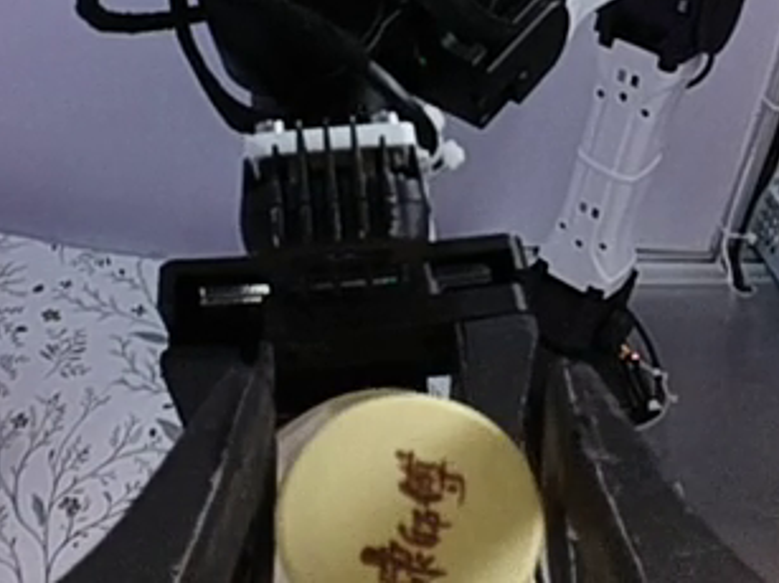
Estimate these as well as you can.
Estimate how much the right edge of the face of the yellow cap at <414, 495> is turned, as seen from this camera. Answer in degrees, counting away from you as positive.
5

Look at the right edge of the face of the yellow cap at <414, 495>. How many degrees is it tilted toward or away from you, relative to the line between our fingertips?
5 deg away from me.

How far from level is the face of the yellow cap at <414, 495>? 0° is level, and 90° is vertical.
32 deg.

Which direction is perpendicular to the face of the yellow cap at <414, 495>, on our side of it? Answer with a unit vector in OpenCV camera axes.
[0.07, -0.33, -0.94]

